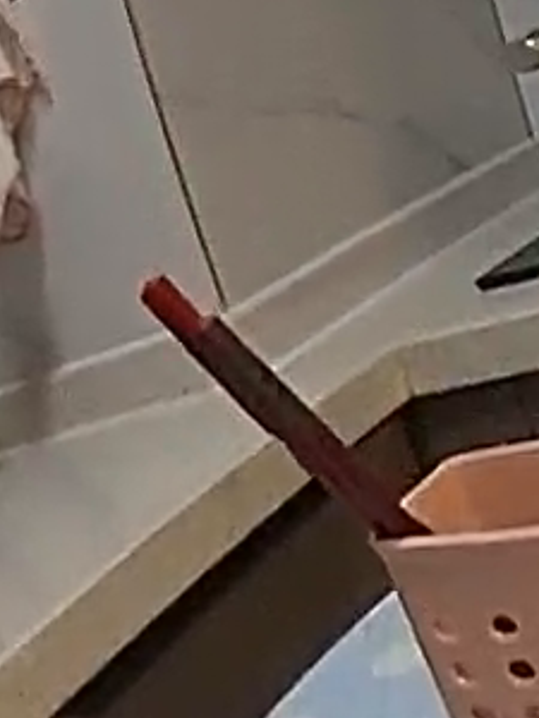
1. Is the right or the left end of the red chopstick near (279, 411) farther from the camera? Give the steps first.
Ends: right (415, 541); left (147, 280)
Axis, left to right (right, down, forward): x=0.70, y=0.68, z=0.22
Result: right
